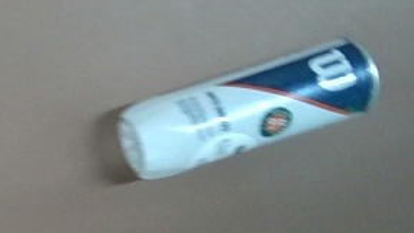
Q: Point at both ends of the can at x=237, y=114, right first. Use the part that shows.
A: x=376, y=67 and x=123, y=153
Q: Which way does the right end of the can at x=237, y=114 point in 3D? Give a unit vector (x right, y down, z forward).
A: x=0.87, y=-0.30, z=0.38
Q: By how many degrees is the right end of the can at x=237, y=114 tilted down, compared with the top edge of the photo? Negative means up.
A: -19
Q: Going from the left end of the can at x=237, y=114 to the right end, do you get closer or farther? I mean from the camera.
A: farther
